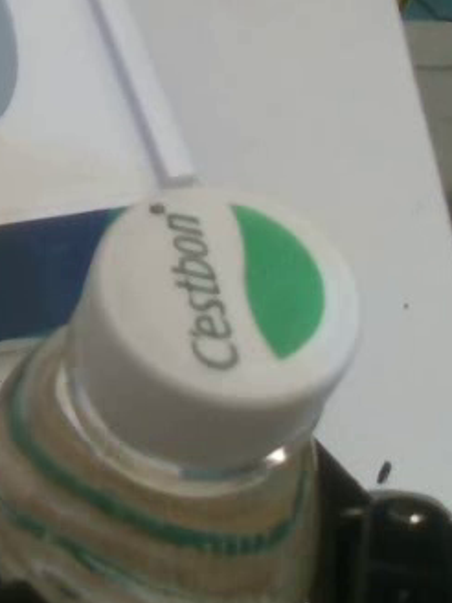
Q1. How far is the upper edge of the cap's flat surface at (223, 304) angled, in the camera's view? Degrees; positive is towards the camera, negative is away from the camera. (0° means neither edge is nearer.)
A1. -39

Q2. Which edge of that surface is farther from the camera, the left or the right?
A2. Right.

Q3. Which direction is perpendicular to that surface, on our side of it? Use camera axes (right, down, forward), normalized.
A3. x=0.26, y=-0.61, z=-0.75

